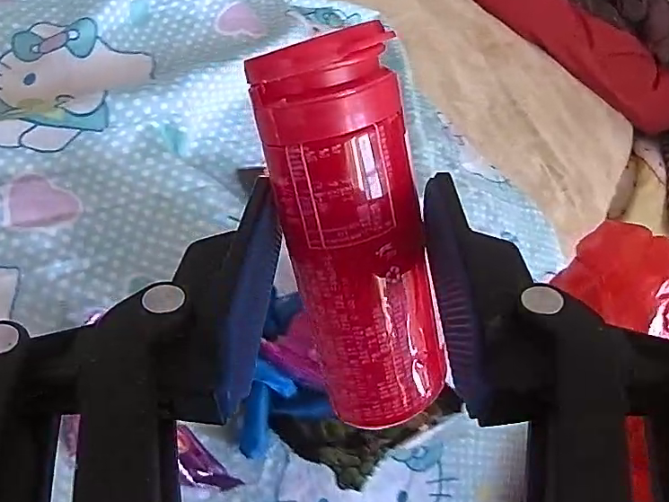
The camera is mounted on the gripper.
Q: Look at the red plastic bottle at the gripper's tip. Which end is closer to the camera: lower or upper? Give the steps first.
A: Ends: lower (x=398, y=424); upper (x=307, y=35)
Axis, upper to lower (right, down, forward): [0.21, 0.87, 0.45]
Result: The upper end.
